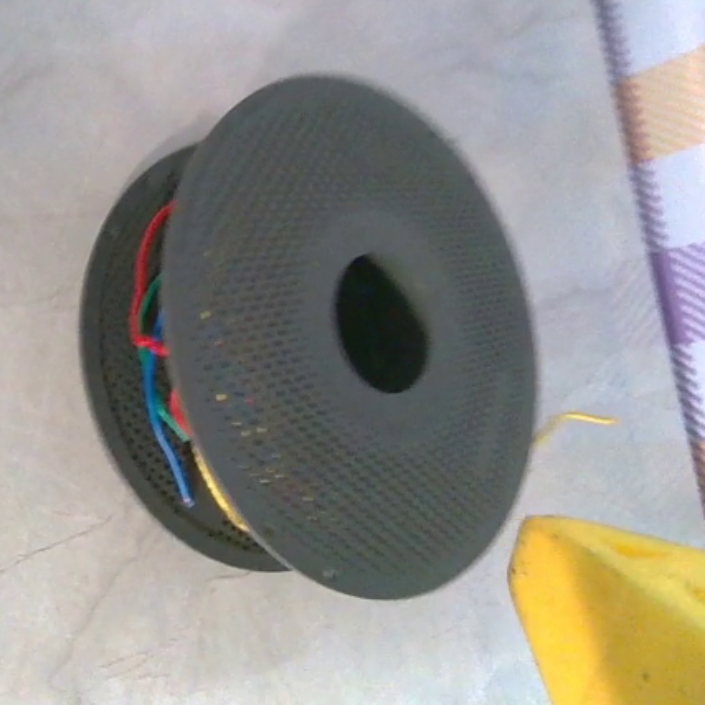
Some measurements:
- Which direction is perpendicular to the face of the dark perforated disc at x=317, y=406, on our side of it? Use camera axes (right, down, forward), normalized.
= x=0.73, y=-0.13, z=-0.67
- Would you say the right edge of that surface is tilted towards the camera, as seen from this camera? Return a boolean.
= false
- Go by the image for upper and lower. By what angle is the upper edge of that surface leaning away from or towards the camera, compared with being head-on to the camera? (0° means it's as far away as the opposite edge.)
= 5° away
